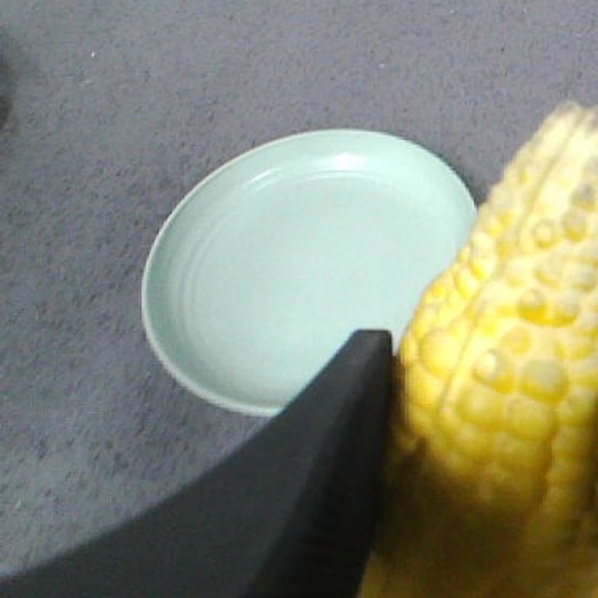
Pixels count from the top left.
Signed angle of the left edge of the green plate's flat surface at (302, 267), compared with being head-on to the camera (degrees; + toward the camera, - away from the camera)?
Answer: -15
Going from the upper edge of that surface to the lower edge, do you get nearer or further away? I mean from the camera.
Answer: nearer
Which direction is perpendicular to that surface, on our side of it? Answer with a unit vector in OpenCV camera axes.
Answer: x=-0.23, y=-0.51, z=-0.83
